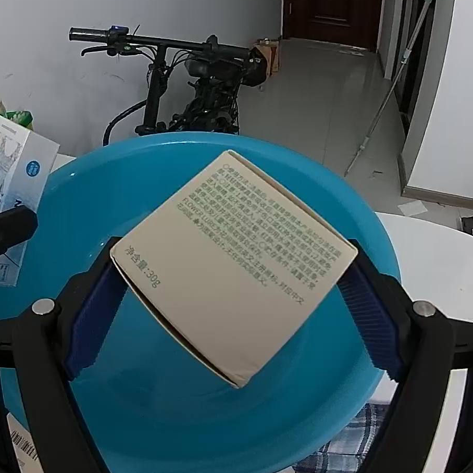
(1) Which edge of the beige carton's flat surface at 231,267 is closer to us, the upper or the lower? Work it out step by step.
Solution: Normal (right, down, forward): x=-0.03, y=-0.36, z=-0.93
Result: the lower edge
